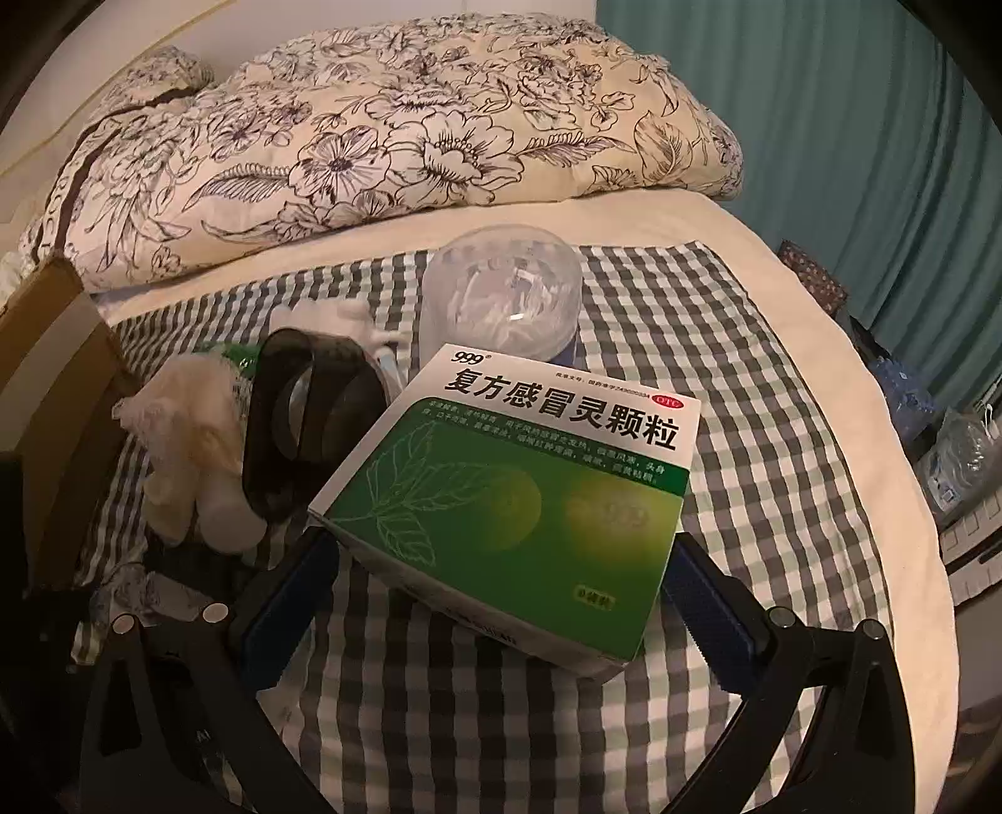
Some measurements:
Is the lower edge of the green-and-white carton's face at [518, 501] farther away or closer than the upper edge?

Closer.

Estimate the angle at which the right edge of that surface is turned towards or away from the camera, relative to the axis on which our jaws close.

Towards the camera by 8 degrees.

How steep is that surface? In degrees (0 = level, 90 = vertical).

8 degrees.

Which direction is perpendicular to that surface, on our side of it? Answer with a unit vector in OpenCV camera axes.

[-0.13, -0.69, -0.72]

